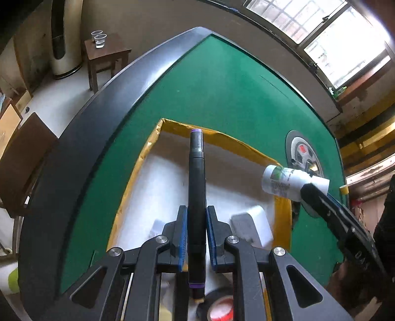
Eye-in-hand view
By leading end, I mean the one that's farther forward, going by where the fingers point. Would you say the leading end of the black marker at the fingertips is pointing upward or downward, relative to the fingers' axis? up
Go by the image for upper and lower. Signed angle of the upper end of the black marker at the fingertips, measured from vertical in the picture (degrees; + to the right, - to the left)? 0
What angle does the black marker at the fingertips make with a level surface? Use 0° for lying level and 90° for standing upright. 2°
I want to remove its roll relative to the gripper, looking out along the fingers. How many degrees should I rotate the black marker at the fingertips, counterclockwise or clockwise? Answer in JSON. {"turn": "none", "degrees": 0}
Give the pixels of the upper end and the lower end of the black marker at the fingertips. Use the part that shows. (196, 128) and (197, 302)
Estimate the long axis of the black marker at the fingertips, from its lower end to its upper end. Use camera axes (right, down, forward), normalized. [-0.01, -0.90, 0.44]
